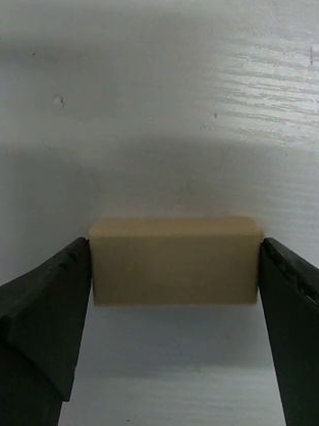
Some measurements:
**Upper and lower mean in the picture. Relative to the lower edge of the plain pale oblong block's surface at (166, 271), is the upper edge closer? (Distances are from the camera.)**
Yes

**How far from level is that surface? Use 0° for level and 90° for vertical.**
1°

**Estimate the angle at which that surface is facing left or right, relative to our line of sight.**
2° left

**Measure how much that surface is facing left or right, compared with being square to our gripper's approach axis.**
0°

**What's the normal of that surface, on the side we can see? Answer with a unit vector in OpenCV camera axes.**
[-0.05, 0.30, -0.95]

